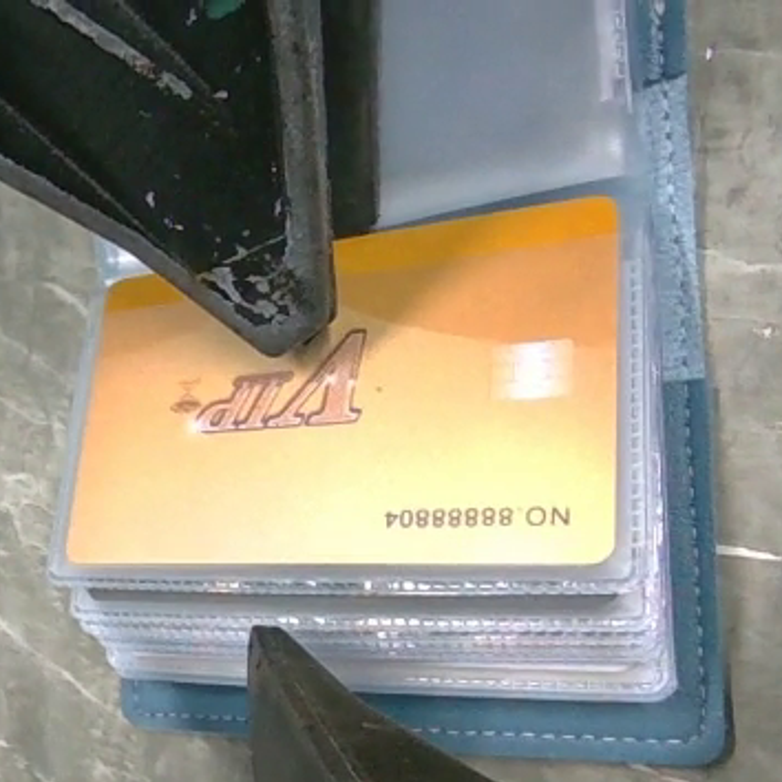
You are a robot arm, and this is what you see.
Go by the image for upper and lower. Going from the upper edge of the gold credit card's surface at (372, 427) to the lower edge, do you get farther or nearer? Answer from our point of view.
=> Nearer.
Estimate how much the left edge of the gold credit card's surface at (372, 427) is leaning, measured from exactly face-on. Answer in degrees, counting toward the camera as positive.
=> -18
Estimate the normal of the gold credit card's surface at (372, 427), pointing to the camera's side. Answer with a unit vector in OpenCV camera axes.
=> x=-0.27, y=-0.41, z=-0.87
